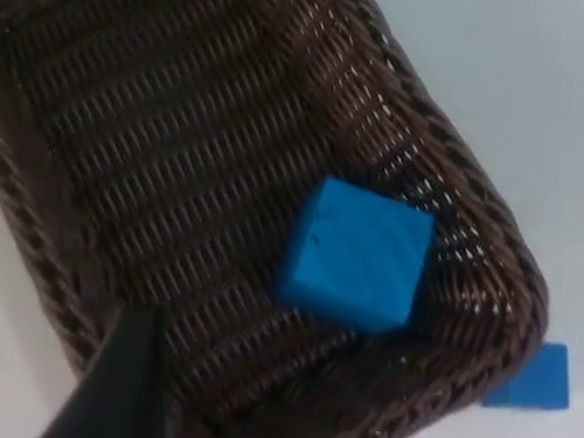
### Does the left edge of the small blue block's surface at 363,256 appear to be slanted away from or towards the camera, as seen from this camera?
towards the camera

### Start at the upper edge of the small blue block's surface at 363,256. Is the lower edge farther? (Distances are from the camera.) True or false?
false

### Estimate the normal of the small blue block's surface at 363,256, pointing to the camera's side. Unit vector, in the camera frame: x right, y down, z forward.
x=0.18, y=-0.21, z=-0.96

